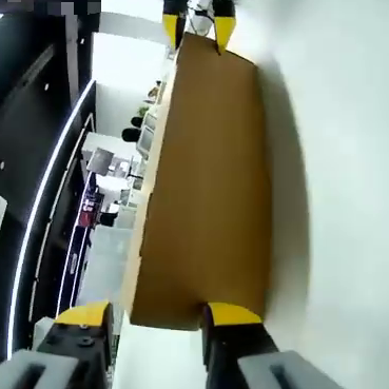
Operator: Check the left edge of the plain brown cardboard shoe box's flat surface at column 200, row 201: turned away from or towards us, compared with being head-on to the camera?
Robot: towards
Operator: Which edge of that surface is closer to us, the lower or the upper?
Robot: lower
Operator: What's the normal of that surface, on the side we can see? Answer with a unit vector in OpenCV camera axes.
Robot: (0.43, -0.33, -0.84)
